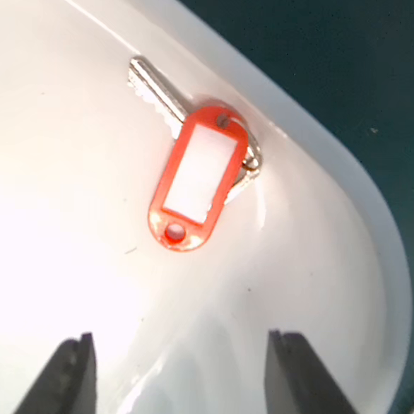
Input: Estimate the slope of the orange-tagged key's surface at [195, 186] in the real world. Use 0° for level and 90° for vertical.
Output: 4 deg
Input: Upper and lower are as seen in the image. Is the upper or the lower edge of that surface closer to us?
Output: upper
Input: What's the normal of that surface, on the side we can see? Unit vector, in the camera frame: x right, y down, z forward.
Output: [0.08, 0.39, -0.92]
